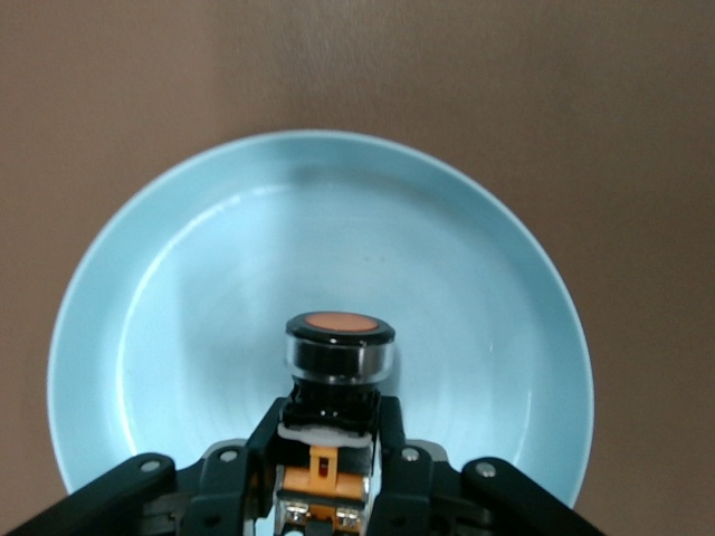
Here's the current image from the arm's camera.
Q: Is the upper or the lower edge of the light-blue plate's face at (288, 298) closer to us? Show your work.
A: Normal (right, down, forward): (-0.04, 0.10, -0.99)
Result: upper
